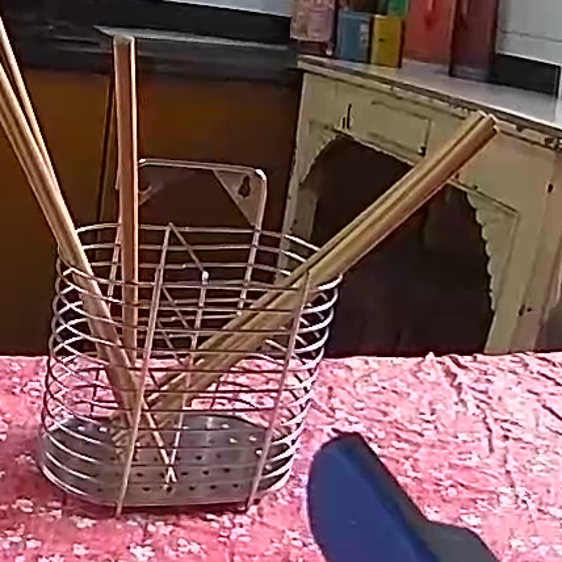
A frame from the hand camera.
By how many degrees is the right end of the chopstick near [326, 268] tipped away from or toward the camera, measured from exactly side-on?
Toward by 7 degrees.

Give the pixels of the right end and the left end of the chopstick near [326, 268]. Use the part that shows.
[492, 117] and [150, 408]

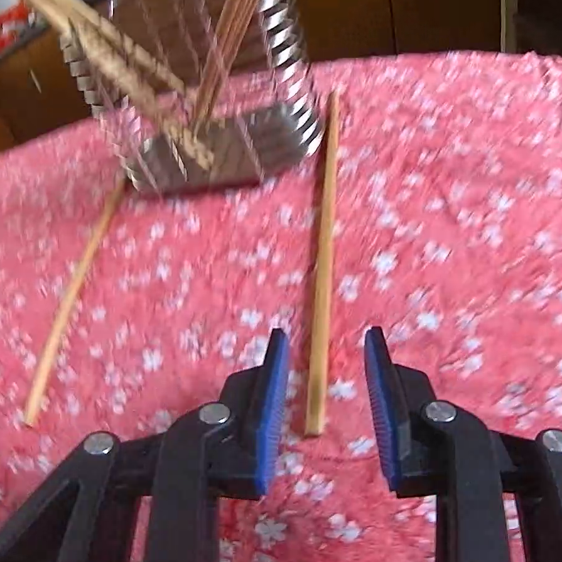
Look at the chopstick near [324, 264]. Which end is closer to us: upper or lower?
Lower.

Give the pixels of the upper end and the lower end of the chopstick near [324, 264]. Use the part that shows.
[334, 91] and [314, 436]

